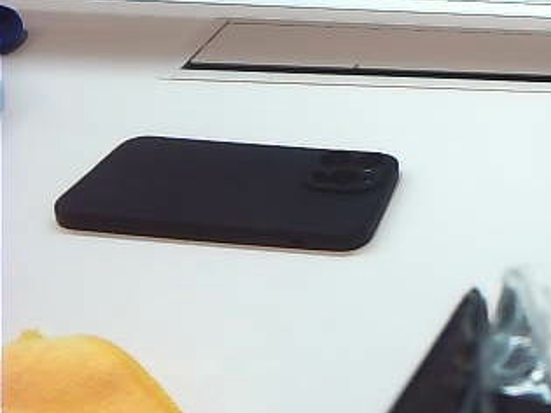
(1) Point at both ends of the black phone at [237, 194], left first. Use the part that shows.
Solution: [59, 181] and [394, 205]
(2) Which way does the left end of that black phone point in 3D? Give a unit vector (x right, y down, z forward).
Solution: x=-0.94, y=-0.11, z=0.33
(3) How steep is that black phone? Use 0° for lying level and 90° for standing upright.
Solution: 0 deg
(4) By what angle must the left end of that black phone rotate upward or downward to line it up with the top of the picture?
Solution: Turn it down by 4 deg
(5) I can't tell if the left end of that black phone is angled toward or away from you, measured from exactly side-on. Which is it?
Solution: Away
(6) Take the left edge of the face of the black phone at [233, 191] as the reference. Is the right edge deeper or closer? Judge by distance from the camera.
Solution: Closer
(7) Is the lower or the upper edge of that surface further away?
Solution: Upper
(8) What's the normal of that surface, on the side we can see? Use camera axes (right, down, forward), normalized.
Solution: x=-0.10, y=-0.82, z=-0.56
